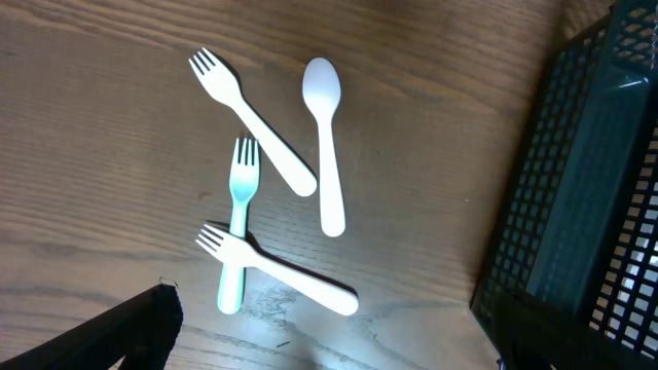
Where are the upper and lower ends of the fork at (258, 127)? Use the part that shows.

(194, 54) and (313, 192)

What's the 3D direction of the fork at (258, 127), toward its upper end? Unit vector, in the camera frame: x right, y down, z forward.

[-0.65, -0.76, -0.08]

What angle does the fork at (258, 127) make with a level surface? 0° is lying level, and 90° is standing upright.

1°

